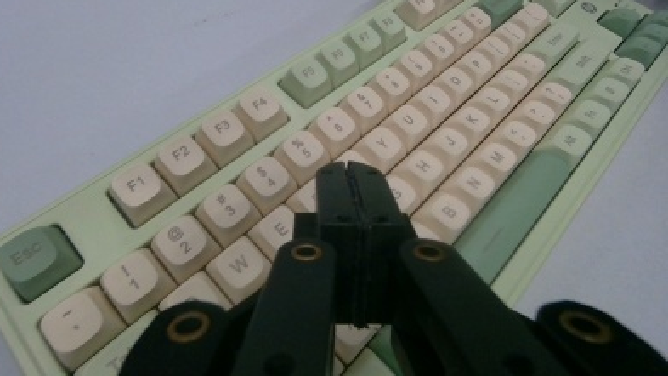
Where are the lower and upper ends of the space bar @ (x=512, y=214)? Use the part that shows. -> (x=468, y=267) and (x=559, y=157)
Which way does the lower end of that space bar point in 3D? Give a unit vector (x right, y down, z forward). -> [-0.70, 0.57, -0.43]
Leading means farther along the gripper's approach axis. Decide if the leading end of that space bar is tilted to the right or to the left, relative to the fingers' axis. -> right
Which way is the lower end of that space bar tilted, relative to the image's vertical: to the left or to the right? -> left
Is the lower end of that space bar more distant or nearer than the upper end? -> nearer
